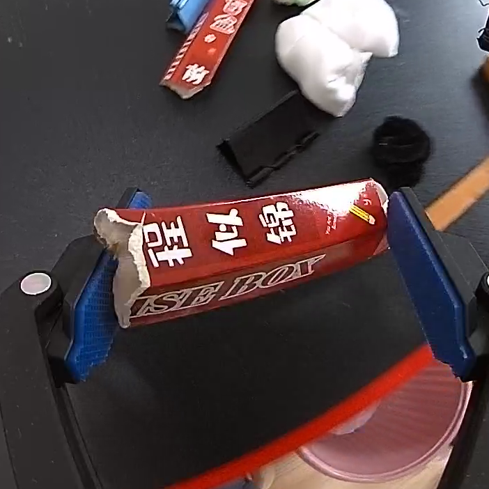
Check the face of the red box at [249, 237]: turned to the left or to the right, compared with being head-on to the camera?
to the right
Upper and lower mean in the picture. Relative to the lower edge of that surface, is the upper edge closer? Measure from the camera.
nope
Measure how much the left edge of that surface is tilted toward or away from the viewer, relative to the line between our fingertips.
28 deg toward the viewer
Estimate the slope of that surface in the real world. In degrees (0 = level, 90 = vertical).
21 deg
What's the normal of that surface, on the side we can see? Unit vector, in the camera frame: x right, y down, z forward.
[0.43, -0.25, -0.87]
